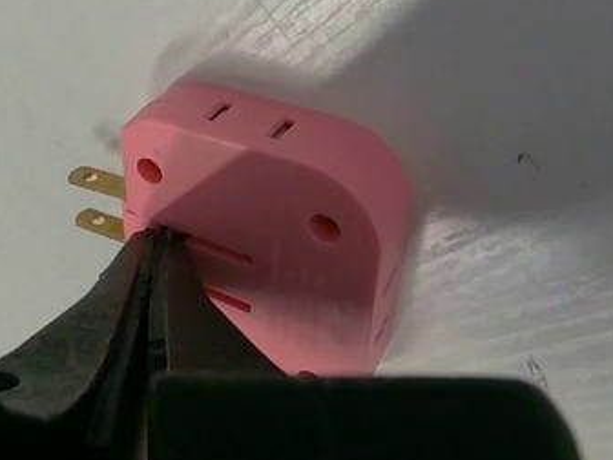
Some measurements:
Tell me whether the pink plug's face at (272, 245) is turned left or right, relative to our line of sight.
Left

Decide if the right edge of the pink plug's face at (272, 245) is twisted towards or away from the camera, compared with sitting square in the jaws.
Towards the camera

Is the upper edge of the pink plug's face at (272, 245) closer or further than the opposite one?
Closer

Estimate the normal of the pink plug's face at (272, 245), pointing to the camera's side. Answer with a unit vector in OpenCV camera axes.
[-0.41, 0.57, -0.71]

